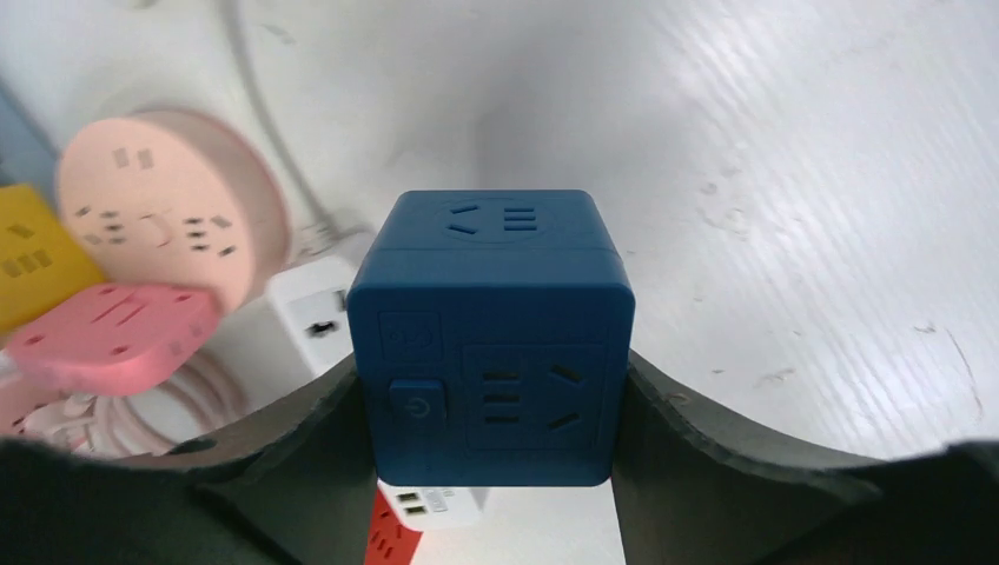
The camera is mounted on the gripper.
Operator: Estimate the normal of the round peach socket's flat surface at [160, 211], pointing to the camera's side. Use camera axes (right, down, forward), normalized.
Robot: x=-0.18, y=0.37, z=-0.91
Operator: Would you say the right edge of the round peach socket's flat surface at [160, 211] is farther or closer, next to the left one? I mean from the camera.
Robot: closer
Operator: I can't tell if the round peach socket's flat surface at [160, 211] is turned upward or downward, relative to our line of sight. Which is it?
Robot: down
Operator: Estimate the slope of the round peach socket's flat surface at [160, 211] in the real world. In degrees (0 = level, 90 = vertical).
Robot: 1°
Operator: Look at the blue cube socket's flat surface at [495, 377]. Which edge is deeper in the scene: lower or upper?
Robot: lower
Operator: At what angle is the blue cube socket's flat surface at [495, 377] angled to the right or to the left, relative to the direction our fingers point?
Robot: 1° left
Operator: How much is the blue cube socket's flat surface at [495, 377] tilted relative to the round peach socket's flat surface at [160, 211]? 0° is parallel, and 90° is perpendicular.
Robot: 10°
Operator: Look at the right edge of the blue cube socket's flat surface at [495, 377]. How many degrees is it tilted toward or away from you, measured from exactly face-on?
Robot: 2° toward
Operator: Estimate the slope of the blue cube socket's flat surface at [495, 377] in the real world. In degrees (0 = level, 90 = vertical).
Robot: 11°
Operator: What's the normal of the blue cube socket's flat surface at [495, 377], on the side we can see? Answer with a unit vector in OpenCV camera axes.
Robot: x=-0.02, y=0.44, z=-0.90
